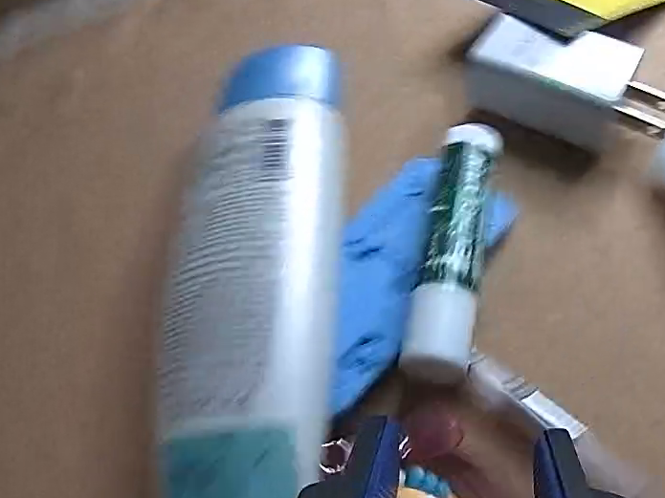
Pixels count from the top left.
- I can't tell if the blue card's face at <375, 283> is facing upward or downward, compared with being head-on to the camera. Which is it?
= up
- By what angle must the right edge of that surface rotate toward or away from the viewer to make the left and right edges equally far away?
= turn it 9° away from the viewer
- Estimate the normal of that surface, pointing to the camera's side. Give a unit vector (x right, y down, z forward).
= [-0.20, -0.55, -0.81]
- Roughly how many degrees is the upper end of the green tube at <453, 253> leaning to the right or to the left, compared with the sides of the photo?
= 10° right
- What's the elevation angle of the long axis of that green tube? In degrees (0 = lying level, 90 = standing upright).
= 1°
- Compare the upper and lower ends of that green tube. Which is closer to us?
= lower
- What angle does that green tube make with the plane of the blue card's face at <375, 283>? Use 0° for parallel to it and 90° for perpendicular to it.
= 5°
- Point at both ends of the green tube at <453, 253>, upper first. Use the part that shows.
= <476, 123> and <431, 382>
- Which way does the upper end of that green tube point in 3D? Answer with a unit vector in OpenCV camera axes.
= [0.24, -0.87, 0.43]
